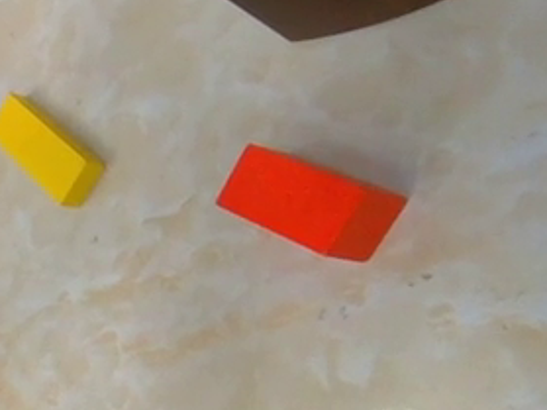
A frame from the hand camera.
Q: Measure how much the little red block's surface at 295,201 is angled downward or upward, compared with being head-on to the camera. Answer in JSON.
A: {"direction": "up", "degrees": 10}
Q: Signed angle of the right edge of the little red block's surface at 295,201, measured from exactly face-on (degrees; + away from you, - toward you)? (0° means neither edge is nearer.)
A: -33
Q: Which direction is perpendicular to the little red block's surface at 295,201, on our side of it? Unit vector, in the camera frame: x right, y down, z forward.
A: (-0.55, -0.14, -0.82)
